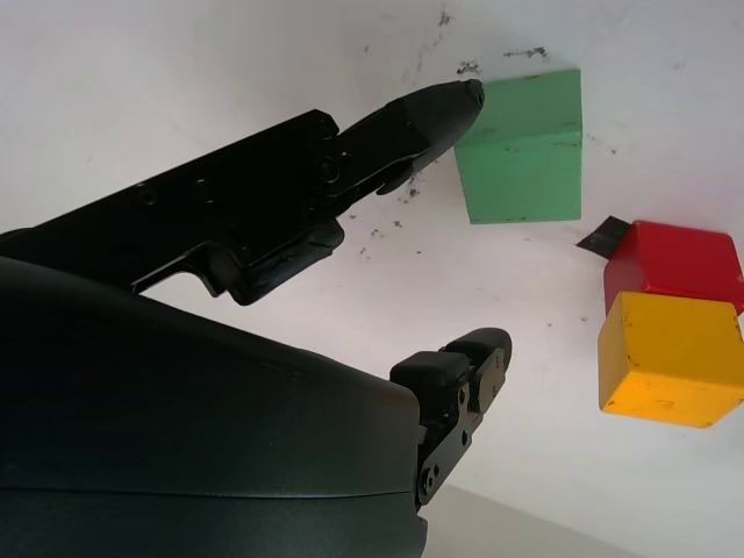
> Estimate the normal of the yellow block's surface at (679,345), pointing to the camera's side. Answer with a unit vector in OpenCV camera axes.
x=-0.13, y=-0.60, z=-0.79
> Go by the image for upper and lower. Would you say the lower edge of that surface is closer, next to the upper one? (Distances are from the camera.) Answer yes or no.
Yes.
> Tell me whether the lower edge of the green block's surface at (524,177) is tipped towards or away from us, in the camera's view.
Away.
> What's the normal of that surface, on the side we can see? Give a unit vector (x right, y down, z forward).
x=-0.23, y=0.77, z=-0.59
